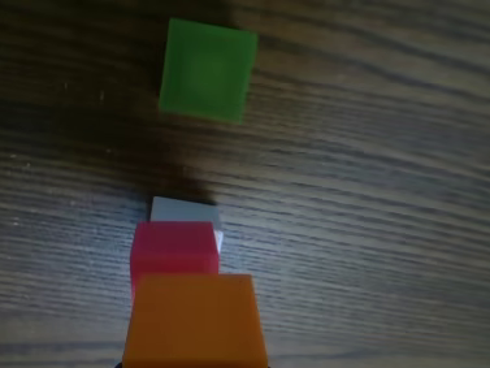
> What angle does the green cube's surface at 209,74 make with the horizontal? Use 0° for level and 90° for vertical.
3 degrees.
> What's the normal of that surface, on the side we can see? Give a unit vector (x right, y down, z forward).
x=0.12, y=0.27, z=-0.96
